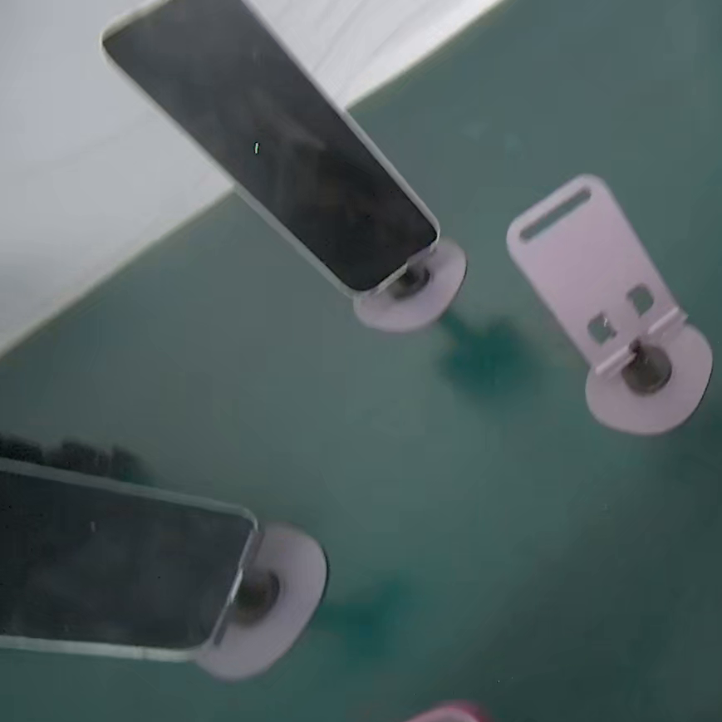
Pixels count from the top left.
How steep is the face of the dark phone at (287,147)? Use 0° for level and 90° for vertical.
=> 64°
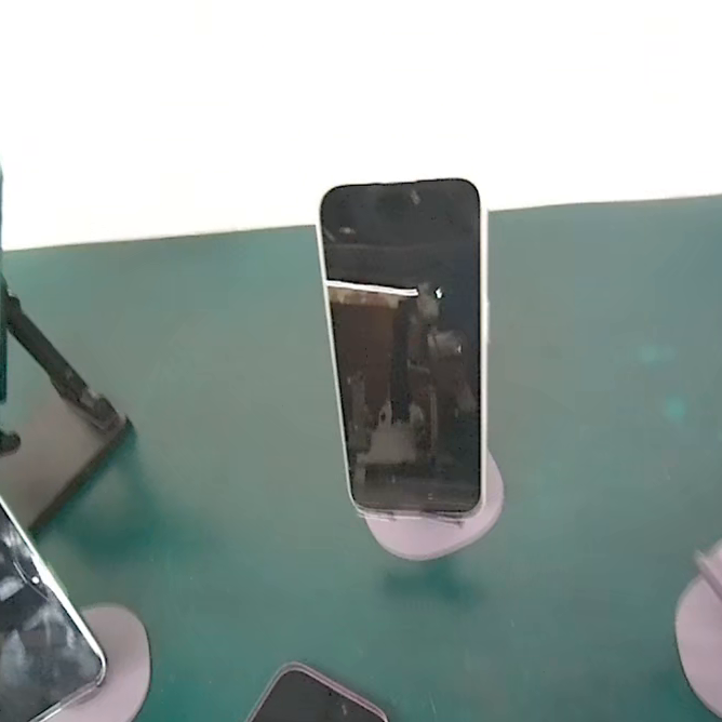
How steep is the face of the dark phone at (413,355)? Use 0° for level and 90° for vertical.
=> 65°
